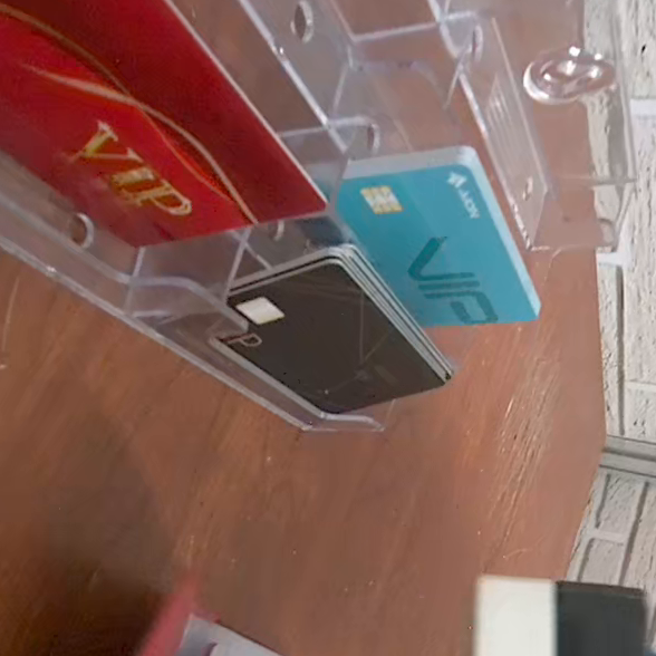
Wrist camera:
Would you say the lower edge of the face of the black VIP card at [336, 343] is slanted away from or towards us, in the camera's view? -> Away
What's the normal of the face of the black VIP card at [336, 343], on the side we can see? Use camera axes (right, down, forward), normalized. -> [0.10, 0.89, -0.45]
